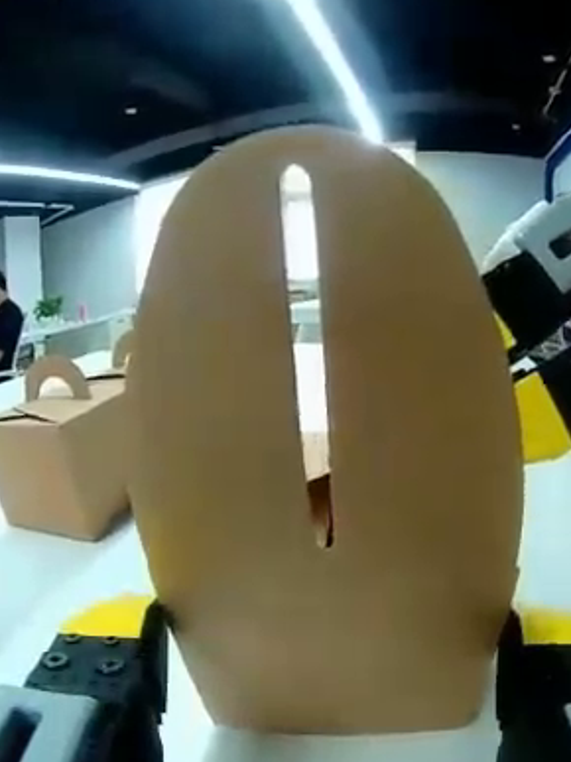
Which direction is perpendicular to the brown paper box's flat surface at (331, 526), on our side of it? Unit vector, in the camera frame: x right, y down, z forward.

[-0.15, 0.26, -0.95]

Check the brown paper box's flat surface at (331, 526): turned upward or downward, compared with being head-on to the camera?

Down.

